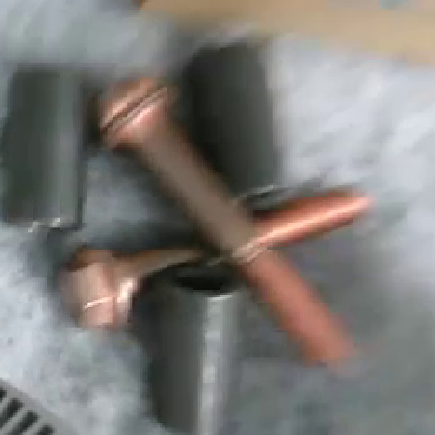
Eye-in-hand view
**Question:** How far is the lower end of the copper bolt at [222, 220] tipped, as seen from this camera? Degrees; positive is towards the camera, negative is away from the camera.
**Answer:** 4

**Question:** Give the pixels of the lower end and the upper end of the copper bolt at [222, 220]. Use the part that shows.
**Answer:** [340, 360] and [112, 89]

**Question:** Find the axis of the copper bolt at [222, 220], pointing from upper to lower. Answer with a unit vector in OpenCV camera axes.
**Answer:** (0.62, 0.78, -0.08)

